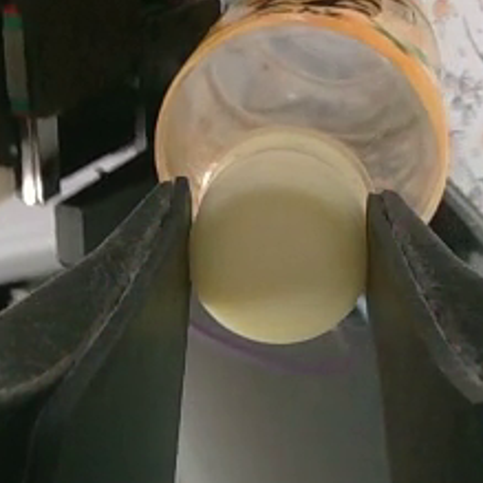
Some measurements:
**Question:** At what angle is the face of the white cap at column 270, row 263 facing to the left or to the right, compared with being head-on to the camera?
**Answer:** Left by 1 degree

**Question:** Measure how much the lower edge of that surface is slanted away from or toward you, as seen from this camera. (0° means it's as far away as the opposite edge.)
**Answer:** Away by 29 degrees

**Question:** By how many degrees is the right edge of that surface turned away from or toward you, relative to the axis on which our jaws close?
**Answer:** 0 degrees

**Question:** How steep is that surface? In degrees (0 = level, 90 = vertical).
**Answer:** 65 degrees

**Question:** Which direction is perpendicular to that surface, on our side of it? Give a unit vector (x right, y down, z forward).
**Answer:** x=-0.05, y=0.46, z=-0.89

